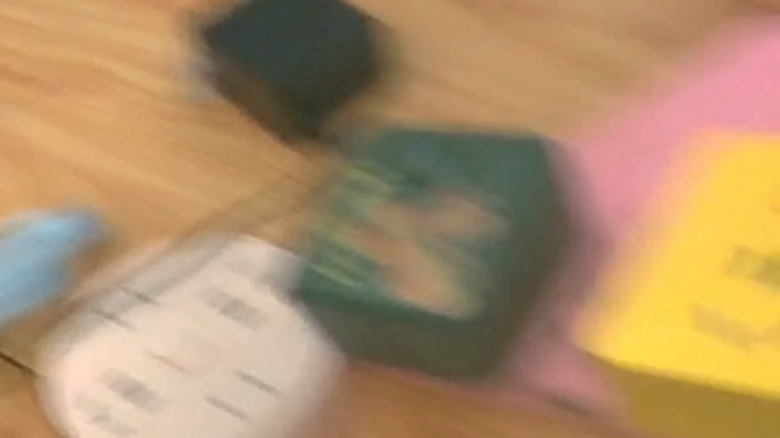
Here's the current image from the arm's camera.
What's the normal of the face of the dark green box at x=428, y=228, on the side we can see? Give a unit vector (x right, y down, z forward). (-0.25, -0.45, -0.86)
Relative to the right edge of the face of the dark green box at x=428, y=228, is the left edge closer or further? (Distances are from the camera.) further
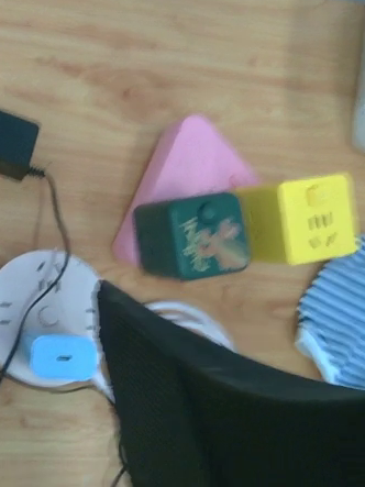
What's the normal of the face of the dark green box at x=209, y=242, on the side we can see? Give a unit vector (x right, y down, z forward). (0.52, -0.02, -0.85)
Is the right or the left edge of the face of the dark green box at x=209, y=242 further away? right
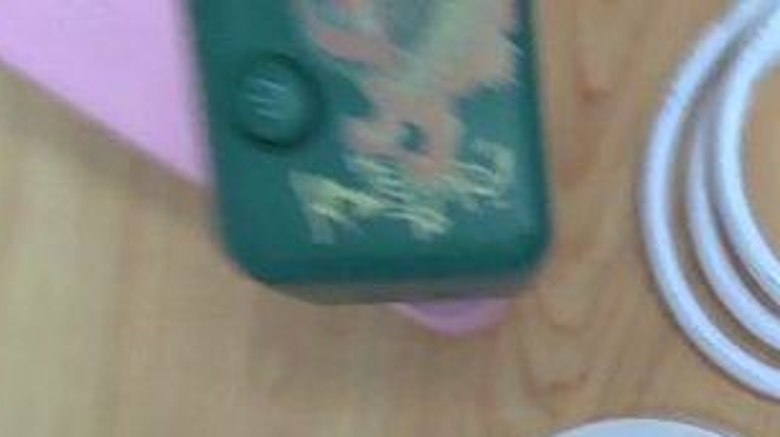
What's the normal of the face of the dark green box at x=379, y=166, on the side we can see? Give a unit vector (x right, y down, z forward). (-0.10, -0.10, -0.99)
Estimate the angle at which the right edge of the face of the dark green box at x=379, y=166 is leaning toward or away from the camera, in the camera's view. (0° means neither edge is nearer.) 6° toward
